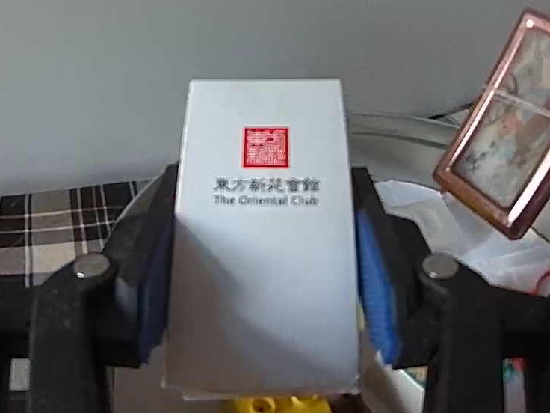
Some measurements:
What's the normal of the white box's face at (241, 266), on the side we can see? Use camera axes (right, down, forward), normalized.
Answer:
x=0.03, y=-0.26, z=-0.96
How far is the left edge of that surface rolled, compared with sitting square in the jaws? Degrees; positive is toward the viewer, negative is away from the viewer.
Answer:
0
